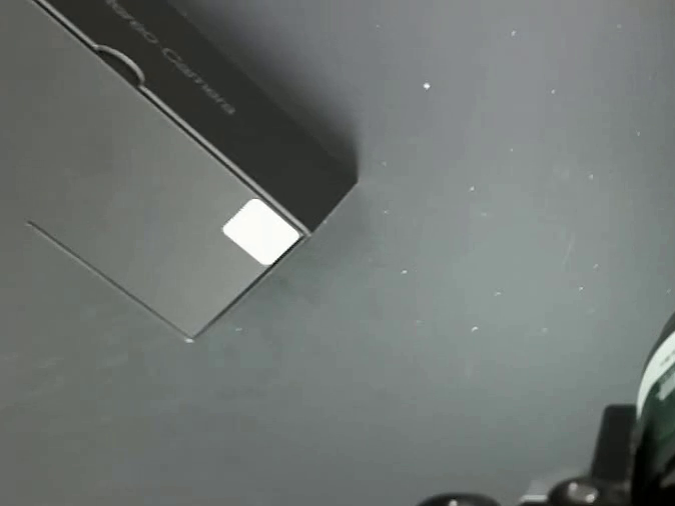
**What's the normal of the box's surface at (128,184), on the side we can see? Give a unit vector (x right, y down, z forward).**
(-0.31, 0.43, -0.85)

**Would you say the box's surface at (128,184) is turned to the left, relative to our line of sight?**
yes

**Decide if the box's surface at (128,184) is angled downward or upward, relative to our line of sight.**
down

